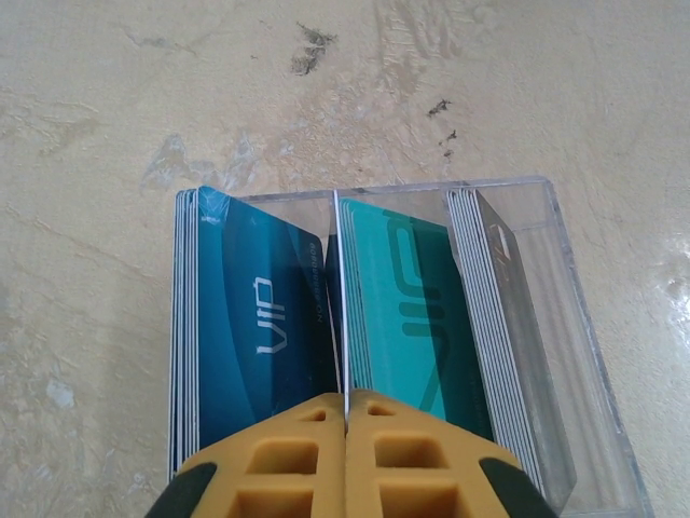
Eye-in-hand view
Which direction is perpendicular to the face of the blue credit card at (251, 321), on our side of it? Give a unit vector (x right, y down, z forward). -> x=0.76, y=-0.36, z=-0.54
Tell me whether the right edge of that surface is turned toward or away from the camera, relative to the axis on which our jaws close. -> away from the camera
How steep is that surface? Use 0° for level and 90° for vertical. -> 58°
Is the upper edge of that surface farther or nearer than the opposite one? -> farther
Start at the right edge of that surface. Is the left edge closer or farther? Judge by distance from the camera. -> closer
